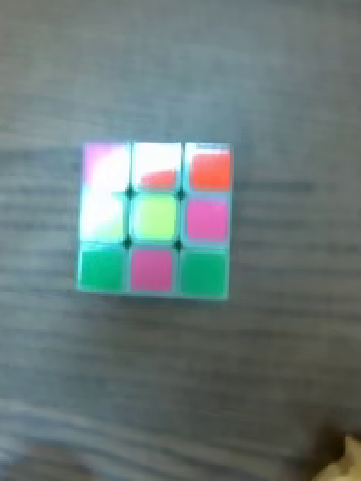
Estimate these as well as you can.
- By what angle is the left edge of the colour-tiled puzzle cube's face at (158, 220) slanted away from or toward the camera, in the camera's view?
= 0°
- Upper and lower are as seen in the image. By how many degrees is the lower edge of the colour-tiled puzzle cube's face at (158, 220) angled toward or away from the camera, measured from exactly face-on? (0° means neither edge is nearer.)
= away by 3°
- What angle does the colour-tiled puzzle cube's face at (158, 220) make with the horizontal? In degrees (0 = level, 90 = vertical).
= 1°
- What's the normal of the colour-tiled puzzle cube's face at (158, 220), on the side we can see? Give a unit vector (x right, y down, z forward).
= [0.03, 0.08, -1.00]
